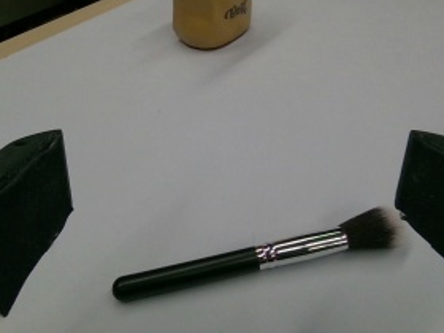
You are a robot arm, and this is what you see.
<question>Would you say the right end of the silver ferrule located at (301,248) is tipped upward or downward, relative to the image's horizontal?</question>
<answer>upward</answer>
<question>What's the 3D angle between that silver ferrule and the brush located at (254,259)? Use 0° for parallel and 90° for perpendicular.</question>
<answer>1 degree</answer>
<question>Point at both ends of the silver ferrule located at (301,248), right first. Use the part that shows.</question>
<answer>(347,238) and (257,258)</answer>
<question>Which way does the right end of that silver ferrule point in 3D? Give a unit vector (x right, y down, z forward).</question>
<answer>(0.98, -0.21, 0.06)</answer>
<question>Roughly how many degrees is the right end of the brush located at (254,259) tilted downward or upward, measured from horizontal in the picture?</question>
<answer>13 degrees upward</answer>
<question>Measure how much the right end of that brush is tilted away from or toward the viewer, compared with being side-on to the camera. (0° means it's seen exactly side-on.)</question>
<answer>8 degrees away from the viewer</answer>
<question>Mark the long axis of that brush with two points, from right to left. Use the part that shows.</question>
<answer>(401,224) and (113,292)</answer>
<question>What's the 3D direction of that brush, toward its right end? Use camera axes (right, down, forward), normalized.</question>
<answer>(0.97, -0.21, 0.09)</answer>
